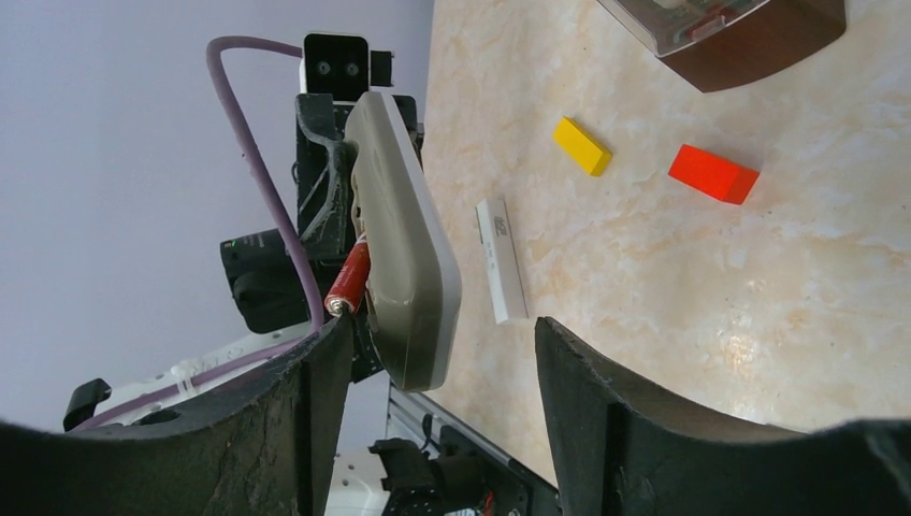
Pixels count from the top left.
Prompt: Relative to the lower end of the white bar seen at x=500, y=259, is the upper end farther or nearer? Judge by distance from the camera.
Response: Farther

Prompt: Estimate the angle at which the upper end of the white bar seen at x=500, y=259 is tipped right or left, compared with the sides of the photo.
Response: 12° left

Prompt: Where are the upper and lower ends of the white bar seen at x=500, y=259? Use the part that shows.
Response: x=487, y=198 and x=513, y=321

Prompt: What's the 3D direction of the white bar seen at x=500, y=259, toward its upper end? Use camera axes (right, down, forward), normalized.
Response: [-0.16, -0.92, 0.35]

